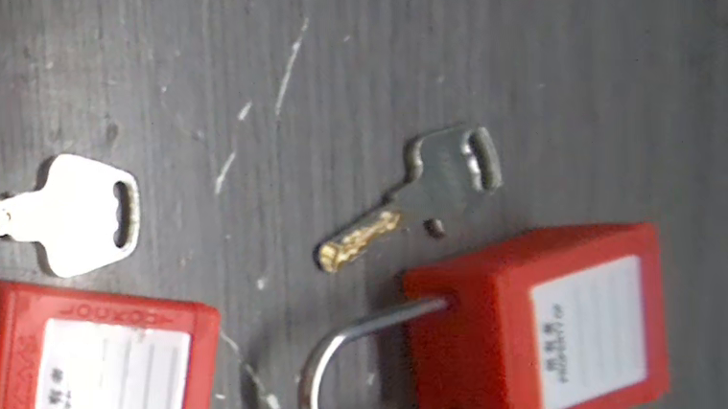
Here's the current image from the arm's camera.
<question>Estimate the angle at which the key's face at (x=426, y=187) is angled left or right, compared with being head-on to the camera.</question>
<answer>Right by 54 degrees</answer>
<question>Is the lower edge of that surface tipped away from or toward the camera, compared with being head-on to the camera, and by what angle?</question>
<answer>Toward the camera by 4 degrees</answer>
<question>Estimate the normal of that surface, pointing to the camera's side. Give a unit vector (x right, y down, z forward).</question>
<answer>(0.78, -0.03, -0.62)</answer>
